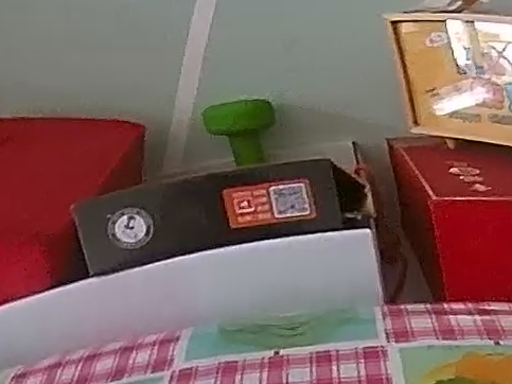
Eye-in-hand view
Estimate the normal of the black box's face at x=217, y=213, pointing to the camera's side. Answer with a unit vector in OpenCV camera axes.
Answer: (-0.02, -0.07, -1.00)
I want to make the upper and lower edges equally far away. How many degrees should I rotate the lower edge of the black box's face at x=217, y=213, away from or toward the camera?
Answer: Turn it away from the camera by 2 deg.
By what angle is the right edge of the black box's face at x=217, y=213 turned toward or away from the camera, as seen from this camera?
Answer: Toward the camera by 4 deg.
